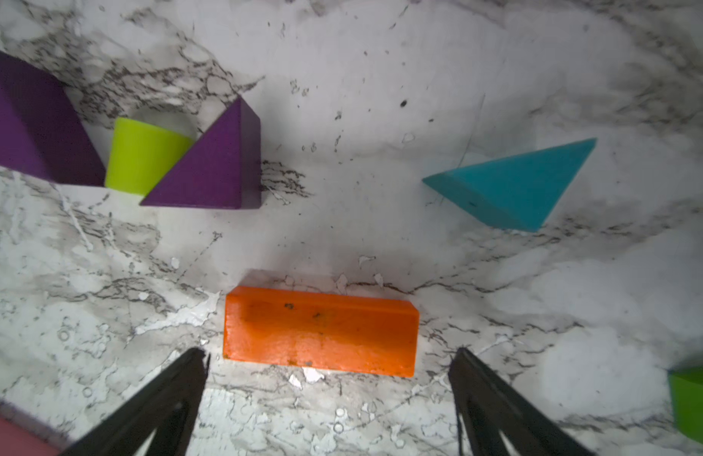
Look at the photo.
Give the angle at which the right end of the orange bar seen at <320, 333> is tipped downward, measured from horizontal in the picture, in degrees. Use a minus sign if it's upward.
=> 6
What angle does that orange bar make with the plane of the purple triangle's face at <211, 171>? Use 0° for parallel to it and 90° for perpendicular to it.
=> 1 degree.
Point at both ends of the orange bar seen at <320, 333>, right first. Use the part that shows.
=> <420, 343> and <220, 323>
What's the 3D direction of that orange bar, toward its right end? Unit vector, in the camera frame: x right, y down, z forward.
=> [1.00, 0.08, 0.05]
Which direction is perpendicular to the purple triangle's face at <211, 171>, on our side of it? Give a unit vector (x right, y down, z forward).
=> [0.07, 0.05, -1.00]
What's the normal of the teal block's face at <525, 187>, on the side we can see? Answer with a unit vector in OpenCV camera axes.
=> [0.07, 0.07, -1.00]
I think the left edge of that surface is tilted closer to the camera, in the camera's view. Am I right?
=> Yep.
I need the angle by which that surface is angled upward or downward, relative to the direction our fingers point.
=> Up by 24 degrees.
